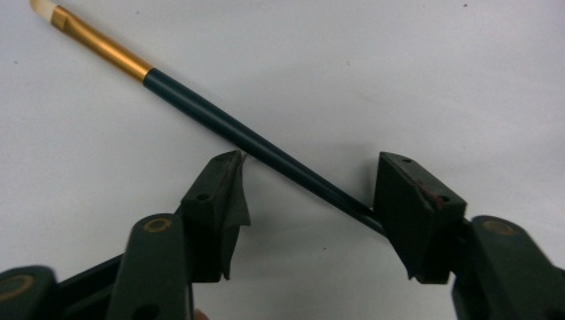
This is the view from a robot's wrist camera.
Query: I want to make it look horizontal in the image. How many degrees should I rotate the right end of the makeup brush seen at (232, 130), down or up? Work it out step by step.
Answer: Ends: right (385, 230); left (31, 0)
Result: turn it 33° up
